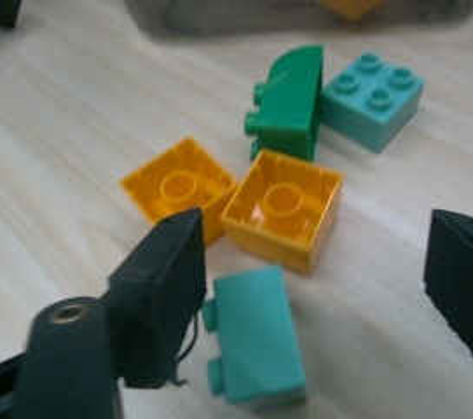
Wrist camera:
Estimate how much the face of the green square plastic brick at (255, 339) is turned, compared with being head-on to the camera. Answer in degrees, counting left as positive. 6
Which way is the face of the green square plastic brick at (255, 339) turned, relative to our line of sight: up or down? up
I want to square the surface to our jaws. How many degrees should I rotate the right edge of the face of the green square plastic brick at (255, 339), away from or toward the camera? turn it 3 deg away from the camera
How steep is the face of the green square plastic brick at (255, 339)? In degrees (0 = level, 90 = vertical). 2 deg
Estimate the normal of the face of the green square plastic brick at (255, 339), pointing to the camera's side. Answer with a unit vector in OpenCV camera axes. (-0.14, -0.55, -0.82)
